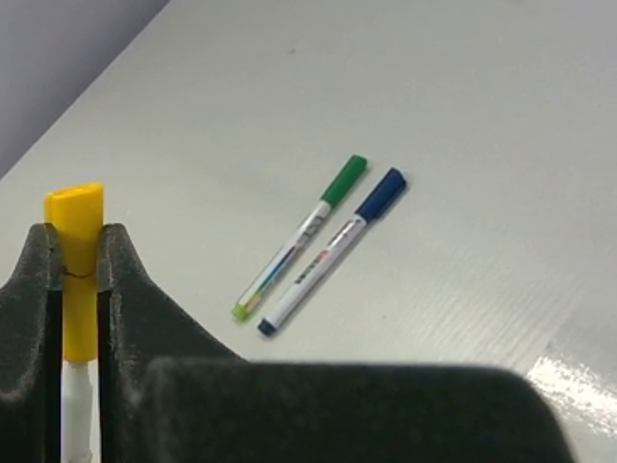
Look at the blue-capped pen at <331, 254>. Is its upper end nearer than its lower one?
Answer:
No.
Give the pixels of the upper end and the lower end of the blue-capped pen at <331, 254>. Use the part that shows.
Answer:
<403, 173> and <261, 332>
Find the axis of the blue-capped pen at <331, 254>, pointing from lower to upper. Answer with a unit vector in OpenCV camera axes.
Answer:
[0.63, -0.73, 0.25]
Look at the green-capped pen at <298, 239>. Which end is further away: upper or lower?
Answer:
Upper.
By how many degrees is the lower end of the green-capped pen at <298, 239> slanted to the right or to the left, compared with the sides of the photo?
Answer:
39° left.
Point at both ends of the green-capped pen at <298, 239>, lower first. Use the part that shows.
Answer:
<235, 318> and <364, 157>
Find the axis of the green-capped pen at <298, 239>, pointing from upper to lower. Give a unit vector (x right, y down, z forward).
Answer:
[-0.58, 0.75, -0.31]
